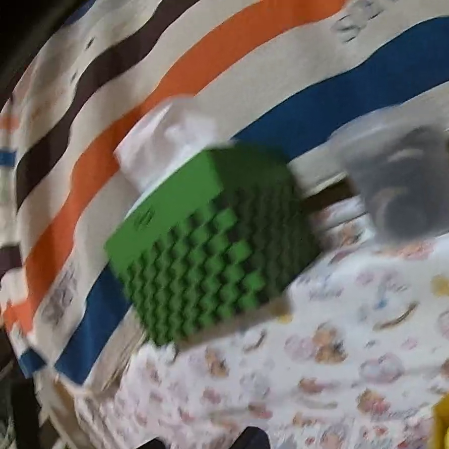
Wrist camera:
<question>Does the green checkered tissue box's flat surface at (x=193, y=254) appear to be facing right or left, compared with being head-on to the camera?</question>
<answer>Left</answer>
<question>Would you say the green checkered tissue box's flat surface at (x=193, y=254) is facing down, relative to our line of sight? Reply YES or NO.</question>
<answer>YES</answer>
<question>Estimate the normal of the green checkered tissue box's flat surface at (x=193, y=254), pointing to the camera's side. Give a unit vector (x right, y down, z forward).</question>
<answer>x=-0.55, y=0.22, z=-0.81</answer>
